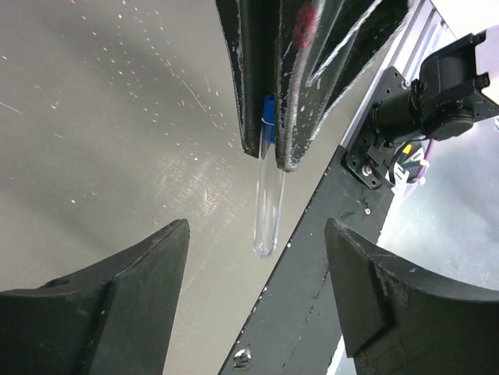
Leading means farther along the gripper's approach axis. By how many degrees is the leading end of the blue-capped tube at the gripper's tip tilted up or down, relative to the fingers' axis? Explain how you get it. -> Ends: upper (267, 94); lower (269, 257)
Axis, lower to upper (right, down, forward): (-0.04, -0.86, -0.50)
Fingers: (0.02, -0.76, 0.65)
Result: 71 degrees up
